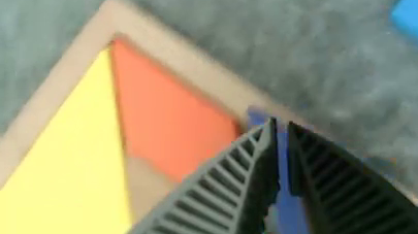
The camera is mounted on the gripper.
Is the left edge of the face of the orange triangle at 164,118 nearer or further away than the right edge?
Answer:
further away
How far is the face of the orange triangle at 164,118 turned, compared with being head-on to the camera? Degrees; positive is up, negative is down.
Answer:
1
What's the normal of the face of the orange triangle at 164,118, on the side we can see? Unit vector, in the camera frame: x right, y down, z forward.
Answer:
(-0.21, -0.02, -0.98)
